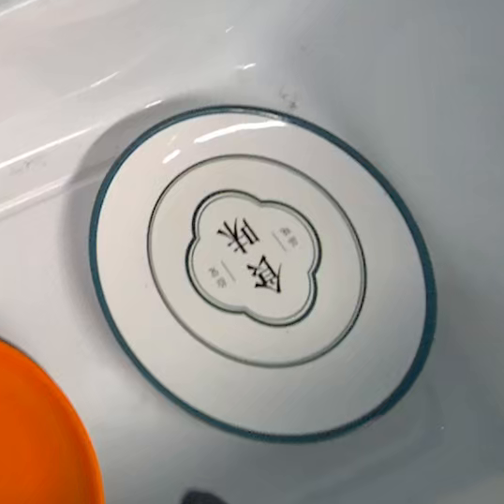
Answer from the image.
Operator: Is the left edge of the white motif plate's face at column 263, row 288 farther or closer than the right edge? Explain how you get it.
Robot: Normal (right, down, forward): [0.38, -0.23, -0.89]
Result: closer
